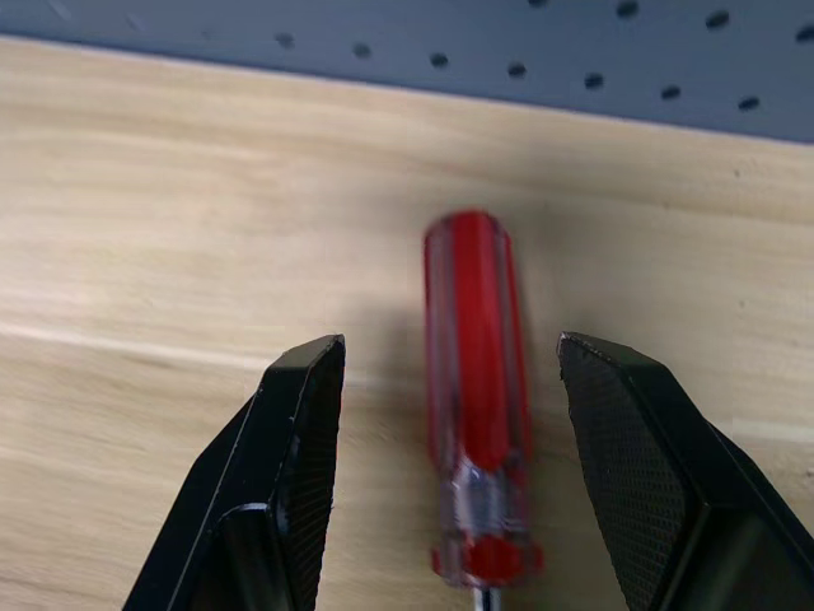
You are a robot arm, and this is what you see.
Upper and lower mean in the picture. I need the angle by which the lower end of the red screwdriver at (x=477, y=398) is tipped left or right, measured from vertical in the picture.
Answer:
Right by 5°
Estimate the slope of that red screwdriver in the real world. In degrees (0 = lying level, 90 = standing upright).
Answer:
1°
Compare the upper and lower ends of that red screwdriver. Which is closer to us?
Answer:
Lower
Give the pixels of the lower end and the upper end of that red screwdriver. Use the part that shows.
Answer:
(x=493, y=610) and (x=462, y=212)
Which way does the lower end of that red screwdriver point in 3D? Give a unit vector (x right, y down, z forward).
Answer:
[0.02, 0.91, -0.42]
